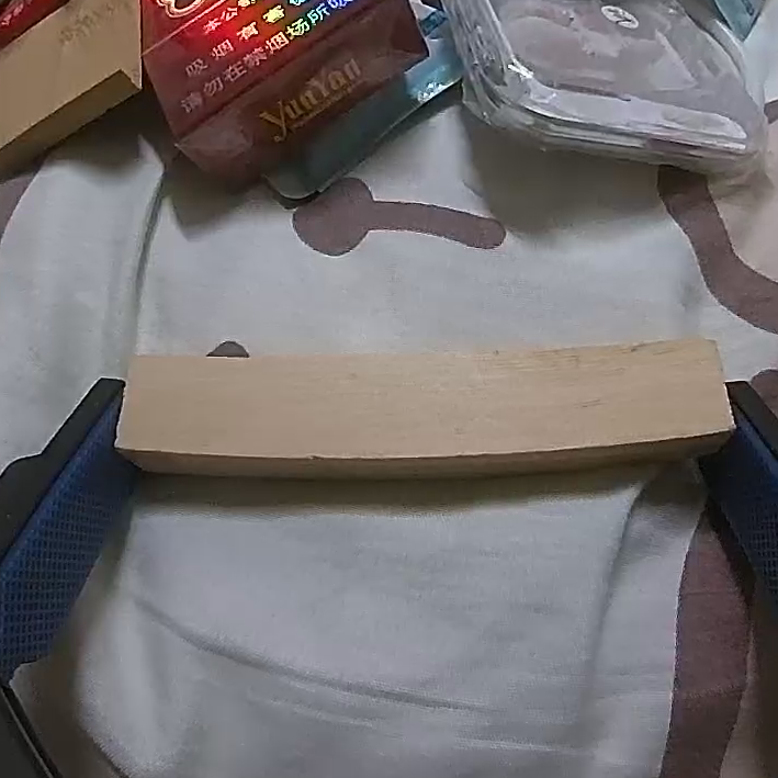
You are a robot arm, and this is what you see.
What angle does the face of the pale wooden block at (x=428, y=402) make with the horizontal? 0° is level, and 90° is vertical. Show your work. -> Normal (right, down, forward): [-0.06, -0.42, -0.90]
Up: [-0.01, -0.44, -0.90]
Result: 3 deg
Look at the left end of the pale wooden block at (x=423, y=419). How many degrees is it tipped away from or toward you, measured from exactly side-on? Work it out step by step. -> Ends: left (x=116, y=417); right (x=730, y=390)
Axis, right to left (right, down, forward): [-1.00, 0.04, 0.05]
Result: 0 deg
